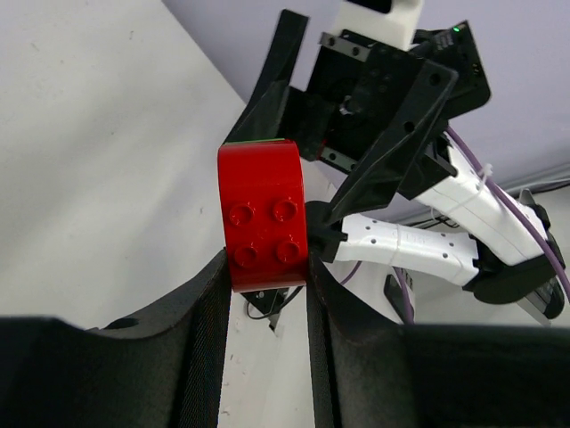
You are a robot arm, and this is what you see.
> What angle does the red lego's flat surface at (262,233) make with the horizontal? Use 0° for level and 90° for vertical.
54 deg
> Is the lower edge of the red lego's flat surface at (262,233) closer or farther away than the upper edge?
farther away
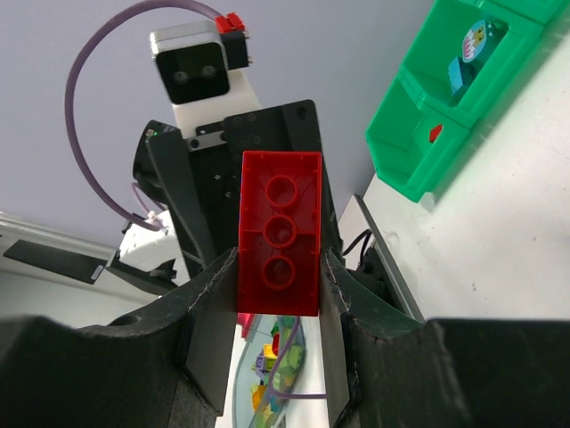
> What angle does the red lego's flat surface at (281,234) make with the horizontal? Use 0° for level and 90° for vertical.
76 deg
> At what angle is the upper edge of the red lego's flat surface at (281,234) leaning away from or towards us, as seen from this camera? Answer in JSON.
{"direction": "away", "degrees": 5}
